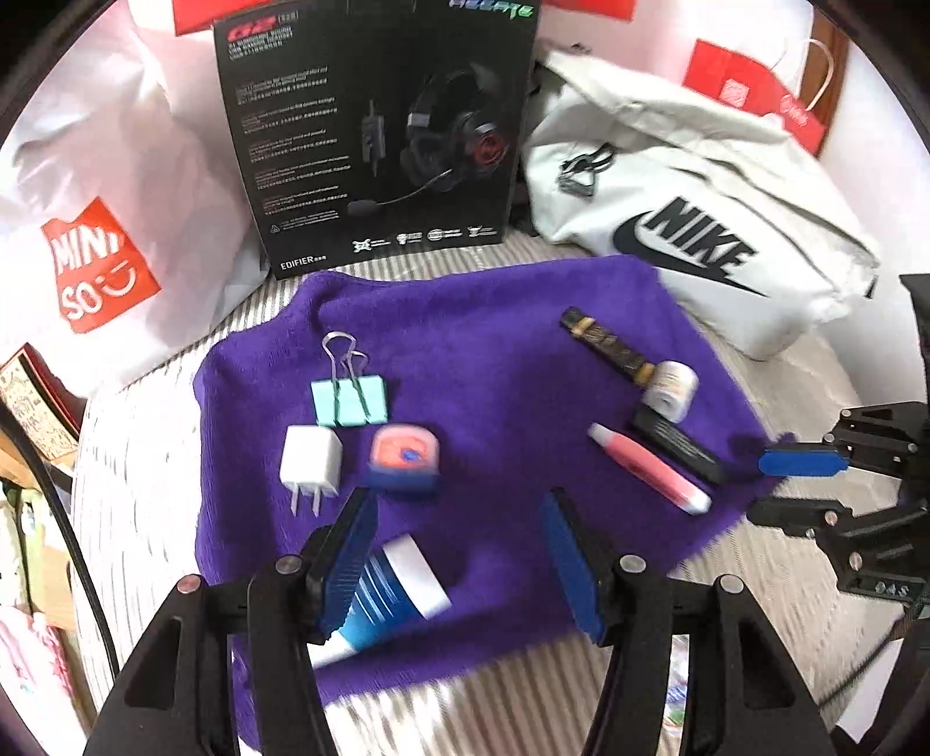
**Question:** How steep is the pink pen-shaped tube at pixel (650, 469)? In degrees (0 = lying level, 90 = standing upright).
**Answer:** 0°

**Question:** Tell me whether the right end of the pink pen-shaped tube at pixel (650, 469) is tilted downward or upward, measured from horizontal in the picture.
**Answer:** Down

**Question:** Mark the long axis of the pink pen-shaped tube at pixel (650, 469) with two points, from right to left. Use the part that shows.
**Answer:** (707, 511) and (591, 427)

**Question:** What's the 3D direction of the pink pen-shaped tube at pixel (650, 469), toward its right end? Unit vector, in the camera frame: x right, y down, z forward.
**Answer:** (0.79, 0.53, -0.31)

